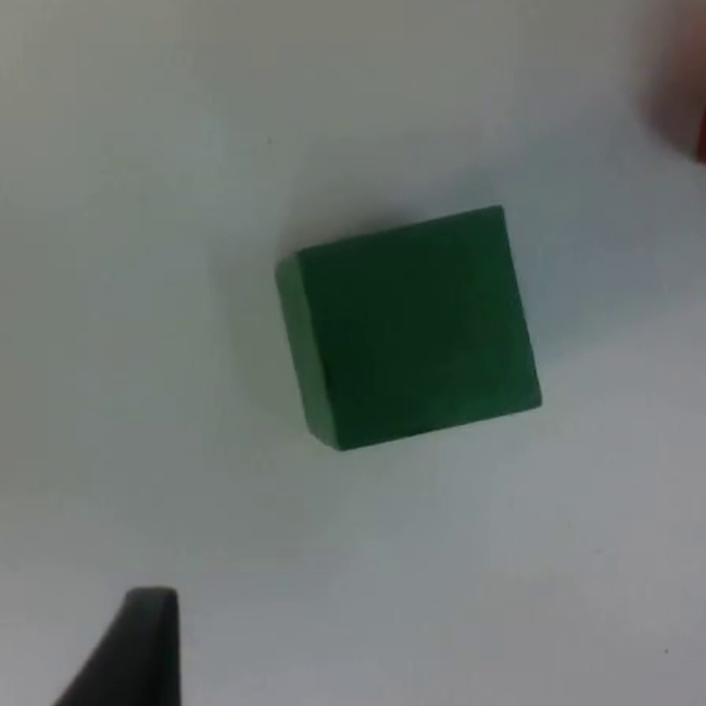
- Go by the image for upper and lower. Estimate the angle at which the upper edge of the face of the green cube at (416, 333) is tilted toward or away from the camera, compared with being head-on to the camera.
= away by 2 degrees
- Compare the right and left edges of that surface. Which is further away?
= right
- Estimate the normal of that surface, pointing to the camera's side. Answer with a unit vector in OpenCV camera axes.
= [0.16, -0.02, -0.99]
